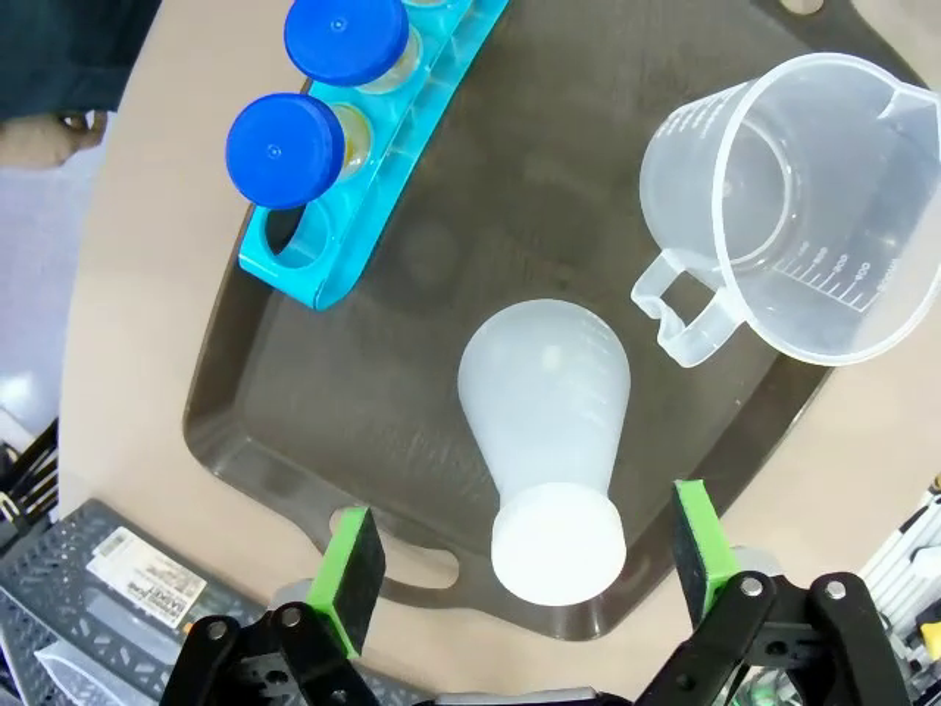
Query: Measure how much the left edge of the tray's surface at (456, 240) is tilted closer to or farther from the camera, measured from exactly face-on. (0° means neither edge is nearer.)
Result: 7° farther
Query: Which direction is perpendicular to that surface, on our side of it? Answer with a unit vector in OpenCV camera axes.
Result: x=-0.09, y=0.34, z=-0.94
